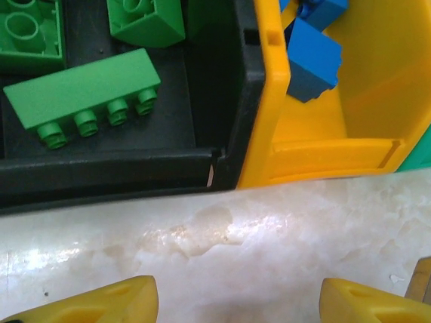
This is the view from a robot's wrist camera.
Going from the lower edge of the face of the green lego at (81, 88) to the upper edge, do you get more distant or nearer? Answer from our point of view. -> More distant
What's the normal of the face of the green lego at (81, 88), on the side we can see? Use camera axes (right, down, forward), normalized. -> x=0.33, y=-0.16, z=-0.93
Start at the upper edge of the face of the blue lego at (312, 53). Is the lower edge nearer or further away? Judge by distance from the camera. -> Nearer
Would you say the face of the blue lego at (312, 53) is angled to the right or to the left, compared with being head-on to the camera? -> Right
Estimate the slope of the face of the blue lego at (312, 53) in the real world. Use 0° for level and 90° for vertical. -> 1°
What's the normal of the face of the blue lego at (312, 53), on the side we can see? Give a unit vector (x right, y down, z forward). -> x=0.30, y=-0.18, z=-0.94
